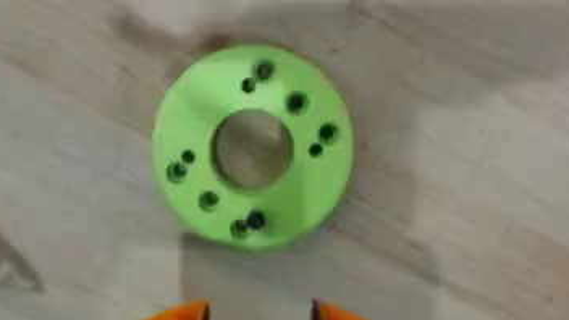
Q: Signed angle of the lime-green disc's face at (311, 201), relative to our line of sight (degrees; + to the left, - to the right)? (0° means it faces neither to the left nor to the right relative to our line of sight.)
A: -6
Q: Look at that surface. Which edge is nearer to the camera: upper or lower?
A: The upper edge
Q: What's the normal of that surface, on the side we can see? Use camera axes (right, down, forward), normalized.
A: [0.05, 0.17, -0.98]
